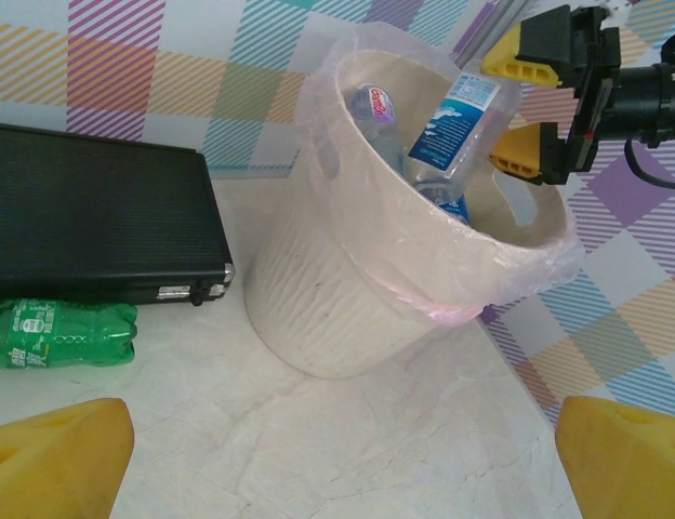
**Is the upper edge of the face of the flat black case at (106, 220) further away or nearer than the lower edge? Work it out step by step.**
Normal (right, down, forward): [0.46, -0.57, -0.68]
Result: Further away.

